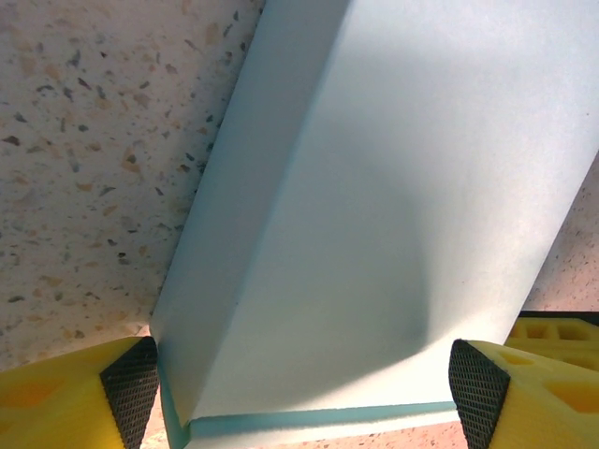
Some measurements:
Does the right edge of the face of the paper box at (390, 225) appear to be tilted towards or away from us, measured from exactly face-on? Away from us
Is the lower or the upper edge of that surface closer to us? The upper edge
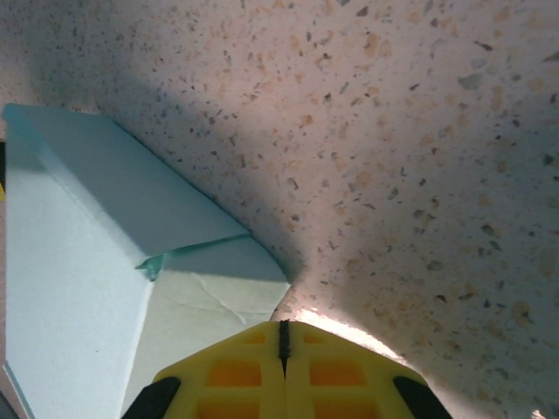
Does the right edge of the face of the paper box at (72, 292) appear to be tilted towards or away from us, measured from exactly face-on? Towards us
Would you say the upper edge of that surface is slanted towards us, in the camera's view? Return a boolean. True
